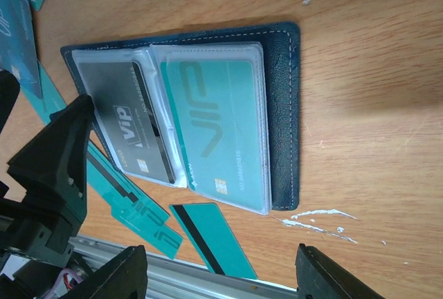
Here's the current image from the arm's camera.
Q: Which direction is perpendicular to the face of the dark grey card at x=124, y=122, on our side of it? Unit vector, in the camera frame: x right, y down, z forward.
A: x=-0.49, y=0.53, z=-0.69
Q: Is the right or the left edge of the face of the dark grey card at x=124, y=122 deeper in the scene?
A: Left
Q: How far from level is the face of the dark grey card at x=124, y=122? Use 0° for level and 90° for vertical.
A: 3°
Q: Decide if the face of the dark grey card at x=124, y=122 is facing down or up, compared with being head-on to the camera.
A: Down
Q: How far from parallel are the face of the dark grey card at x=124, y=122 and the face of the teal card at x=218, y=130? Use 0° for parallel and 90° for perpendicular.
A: 3°
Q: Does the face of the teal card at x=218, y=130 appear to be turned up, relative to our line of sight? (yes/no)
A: No
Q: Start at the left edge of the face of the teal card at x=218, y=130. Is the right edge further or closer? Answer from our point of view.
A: Closer
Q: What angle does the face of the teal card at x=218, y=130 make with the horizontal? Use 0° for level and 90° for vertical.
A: 4°
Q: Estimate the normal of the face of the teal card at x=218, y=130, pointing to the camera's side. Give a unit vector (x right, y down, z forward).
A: x=-0.51, y=0.48, z=-0.71
